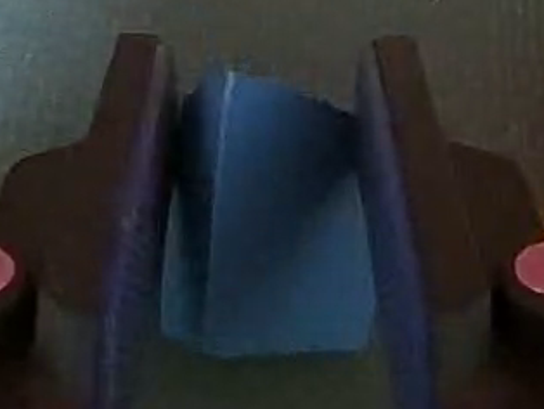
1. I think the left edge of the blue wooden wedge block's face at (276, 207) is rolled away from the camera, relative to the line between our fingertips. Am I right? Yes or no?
No.
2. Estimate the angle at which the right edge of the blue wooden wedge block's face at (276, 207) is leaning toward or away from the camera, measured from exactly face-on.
27 degrees away.
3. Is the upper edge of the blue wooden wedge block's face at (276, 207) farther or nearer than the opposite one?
Nearer.
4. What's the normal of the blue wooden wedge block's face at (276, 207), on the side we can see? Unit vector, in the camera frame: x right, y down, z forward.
[0.42, 0.38, -0.83]
